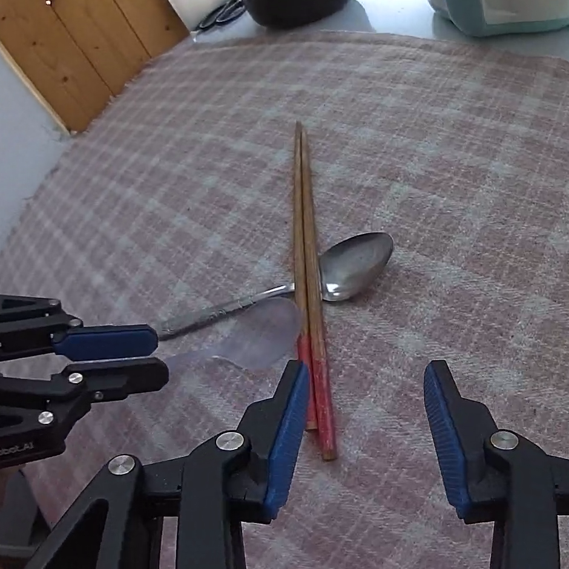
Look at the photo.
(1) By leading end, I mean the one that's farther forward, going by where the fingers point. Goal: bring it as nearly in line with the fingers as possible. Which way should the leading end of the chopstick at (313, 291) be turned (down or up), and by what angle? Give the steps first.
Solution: Ends: upper (304, 121); lower (330, 460)
Axis, lower to upper (right, down, forward): [-0.02, -0.86, 0.52]
Fingers: [0.21, -0.28, 0.94]
Result: turn it down by 43°
